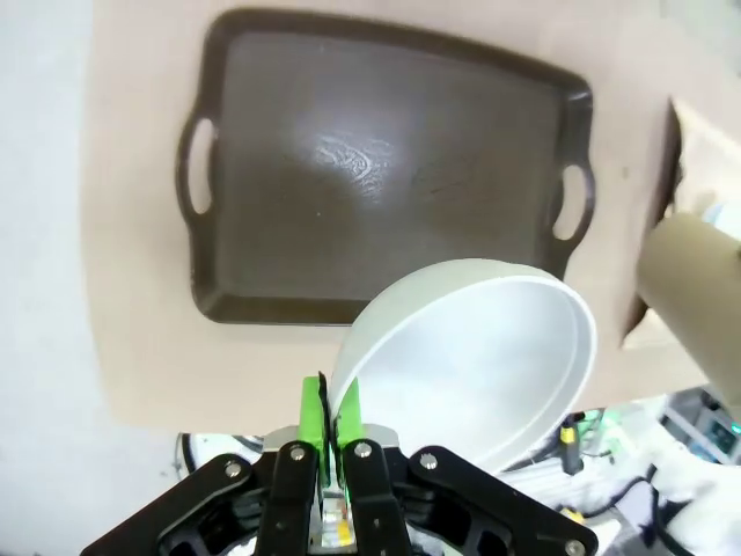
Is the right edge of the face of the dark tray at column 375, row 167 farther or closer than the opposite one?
farther

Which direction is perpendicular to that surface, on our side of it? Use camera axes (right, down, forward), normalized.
(0.21, 0.32, -0.92)

